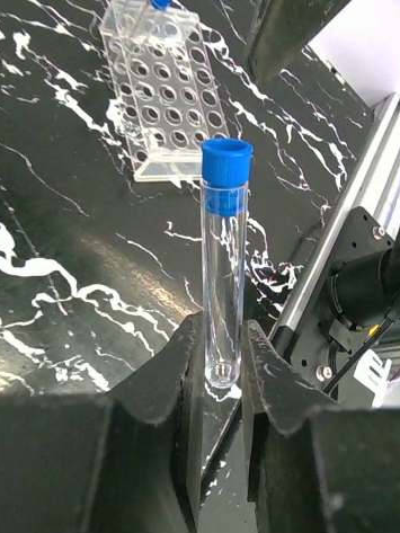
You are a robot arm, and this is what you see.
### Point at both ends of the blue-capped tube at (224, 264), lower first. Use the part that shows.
(223, 388) and (226, 139)

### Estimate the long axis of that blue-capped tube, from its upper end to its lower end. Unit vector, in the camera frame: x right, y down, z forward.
(0.02, 0.79, 0.61)

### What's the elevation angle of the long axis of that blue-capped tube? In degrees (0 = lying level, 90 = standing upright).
45°

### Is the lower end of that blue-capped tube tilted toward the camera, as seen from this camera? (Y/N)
N

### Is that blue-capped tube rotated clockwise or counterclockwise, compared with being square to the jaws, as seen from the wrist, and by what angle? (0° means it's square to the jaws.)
0°

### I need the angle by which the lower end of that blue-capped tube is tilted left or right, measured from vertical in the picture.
left by 1°

